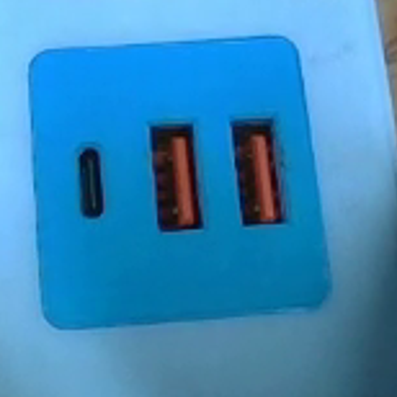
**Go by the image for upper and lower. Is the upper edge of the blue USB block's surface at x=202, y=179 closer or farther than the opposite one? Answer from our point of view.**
farther

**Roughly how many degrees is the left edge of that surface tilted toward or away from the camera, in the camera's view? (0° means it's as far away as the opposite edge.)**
toward by 7°

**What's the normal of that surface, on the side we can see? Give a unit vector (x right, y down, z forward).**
x=0.11, y=-0.18, z=-0.98

